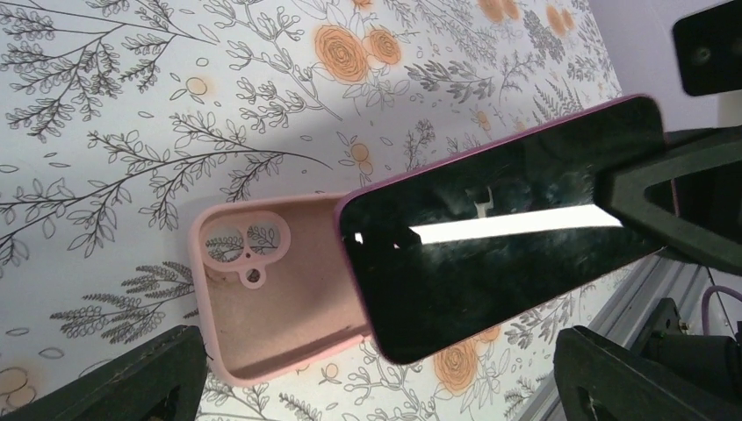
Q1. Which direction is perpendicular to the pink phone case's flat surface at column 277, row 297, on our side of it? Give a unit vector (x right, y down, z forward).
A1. (0.60, -0.23, -0.77)

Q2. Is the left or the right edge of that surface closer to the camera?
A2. Left

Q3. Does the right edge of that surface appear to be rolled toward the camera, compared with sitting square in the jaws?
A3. No

